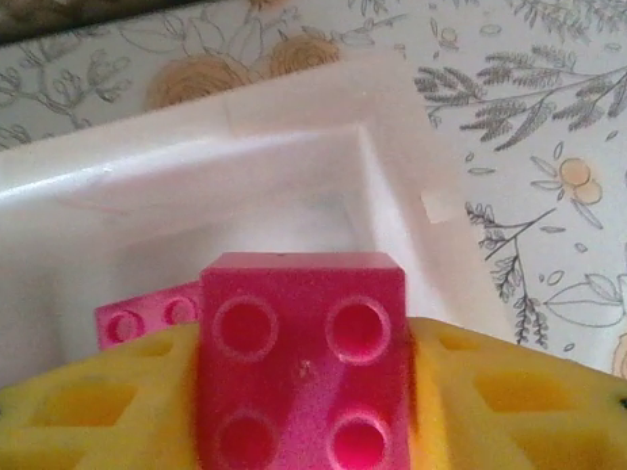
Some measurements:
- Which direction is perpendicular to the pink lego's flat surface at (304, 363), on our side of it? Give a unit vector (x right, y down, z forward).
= (-0.02, 0.06, -1.00)
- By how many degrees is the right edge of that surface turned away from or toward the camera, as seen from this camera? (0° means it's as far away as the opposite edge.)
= 2° toward the camera
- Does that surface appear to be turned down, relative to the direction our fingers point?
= no
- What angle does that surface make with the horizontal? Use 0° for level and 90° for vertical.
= 12°
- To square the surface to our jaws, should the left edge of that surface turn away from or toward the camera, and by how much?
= turn it 2° toward the camera
